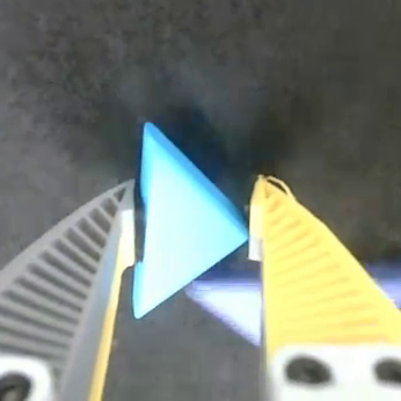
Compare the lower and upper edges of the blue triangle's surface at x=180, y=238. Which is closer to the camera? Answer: the upper edge
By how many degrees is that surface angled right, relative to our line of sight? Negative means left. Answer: -6
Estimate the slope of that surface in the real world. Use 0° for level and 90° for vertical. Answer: 9°
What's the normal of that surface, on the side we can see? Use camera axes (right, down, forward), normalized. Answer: x=-0.06, y=0.52, z=-0.85
